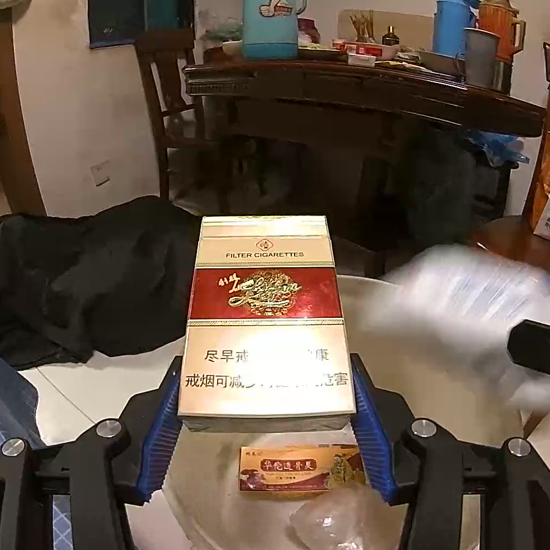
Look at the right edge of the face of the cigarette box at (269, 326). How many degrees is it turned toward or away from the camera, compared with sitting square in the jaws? 0 deg
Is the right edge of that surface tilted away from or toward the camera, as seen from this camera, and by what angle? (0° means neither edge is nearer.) 1 deg away from the camera
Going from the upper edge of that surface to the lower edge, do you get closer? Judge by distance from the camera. yes
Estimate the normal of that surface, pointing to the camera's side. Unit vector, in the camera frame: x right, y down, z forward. x=0.03, y=-0.62, z=-0.78
